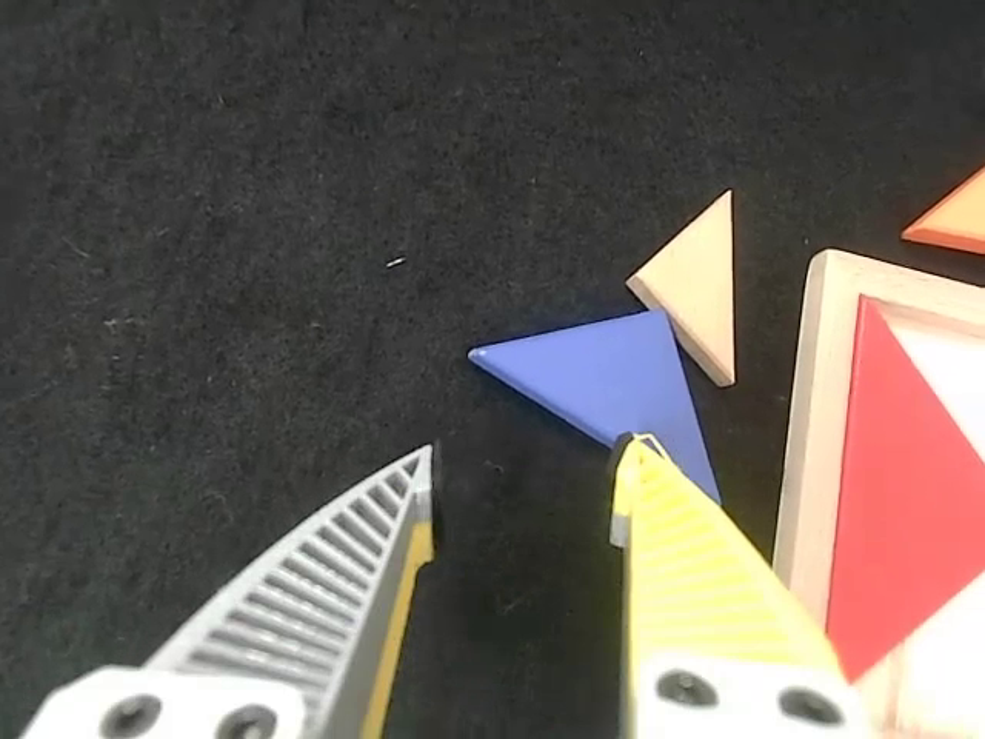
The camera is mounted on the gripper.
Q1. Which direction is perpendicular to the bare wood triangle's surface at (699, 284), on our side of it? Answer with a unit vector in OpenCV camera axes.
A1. x=0.17, y=-0.17, z=-0.97

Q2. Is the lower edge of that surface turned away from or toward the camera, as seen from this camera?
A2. Toward

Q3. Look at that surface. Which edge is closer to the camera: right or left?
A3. Left

